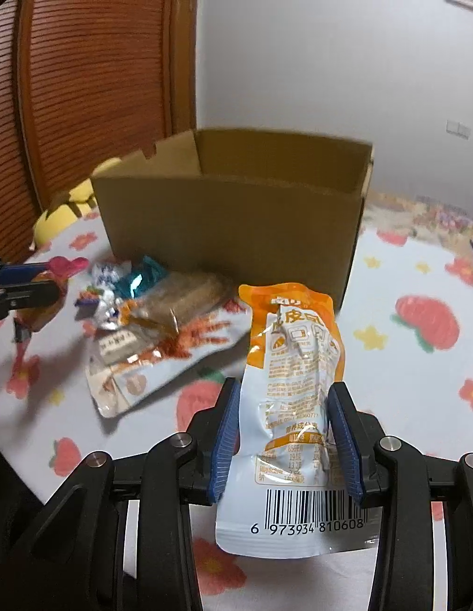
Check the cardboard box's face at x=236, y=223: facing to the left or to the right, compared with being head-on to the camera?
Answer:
Left
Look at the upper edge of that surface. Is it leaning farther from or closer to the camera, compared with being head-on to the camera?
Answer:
Closer
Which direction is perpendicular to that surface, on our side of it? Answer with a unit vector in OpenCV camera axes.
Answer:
[-0.41, 0.69, -0.60]
